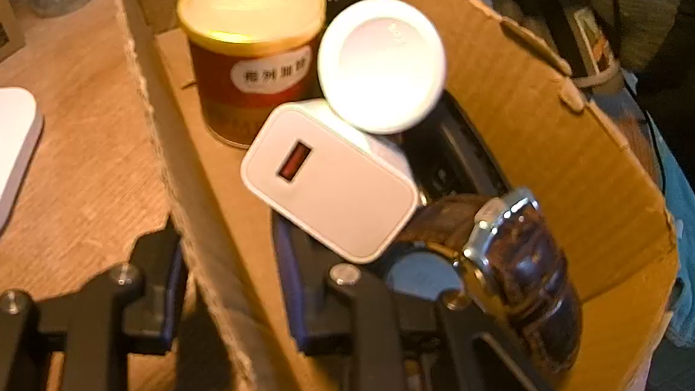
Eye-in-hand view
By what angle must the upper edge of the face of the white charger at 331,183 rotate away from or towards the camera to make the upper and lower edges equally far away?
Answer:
Turn it away from the camera by 14 degrees
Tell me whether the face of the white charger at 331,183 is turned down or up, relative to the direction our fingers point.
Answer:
Up
